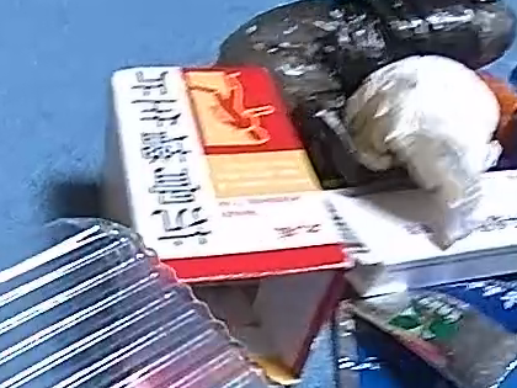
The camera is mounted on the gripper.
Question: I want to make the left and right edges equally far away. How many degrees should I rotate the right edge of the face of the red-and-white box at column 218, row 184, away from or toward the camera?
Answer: Turn it toward the camera by 11 degrees.

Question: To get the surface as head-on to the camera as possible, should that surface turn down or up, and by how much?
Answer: Turn it down by 48 degrees.

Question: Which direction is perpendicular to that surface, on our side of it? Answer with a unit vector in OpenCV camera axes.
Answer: [0.16, -0.73, -0.67]

